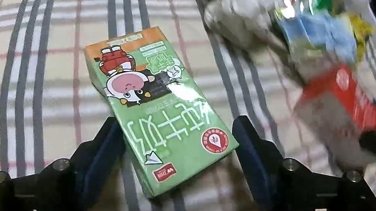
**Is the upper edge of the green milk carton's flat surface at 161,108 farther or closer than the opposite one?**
Farther.

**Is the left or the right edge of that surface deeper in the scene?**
Right.

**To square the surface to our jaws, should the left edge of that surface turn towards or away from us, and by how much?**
Turn it away from us by 11 degrees.

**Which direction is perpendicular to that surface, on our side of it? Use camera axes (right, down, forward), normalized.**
x=0.25, y=-0.44, z=-0.86

